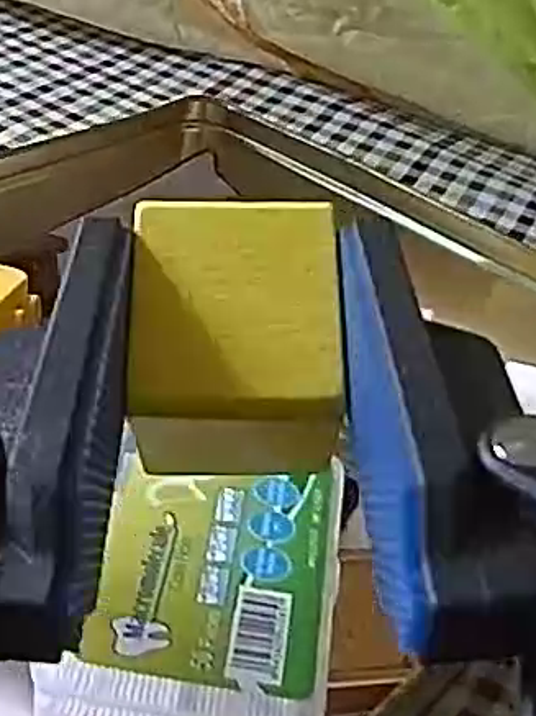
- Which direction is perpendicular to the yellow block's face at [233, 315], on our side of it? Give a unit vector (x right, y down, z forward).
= x=0.03, y=-0.33, z=-0.94
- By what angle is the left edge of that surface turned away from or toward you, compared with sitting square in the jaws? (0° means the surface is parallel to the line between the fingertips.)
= 0°
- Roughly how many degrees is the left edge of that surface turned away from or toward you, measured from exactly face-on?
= 0°
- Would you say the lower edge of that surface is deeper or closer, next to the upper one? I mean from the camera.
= Closer
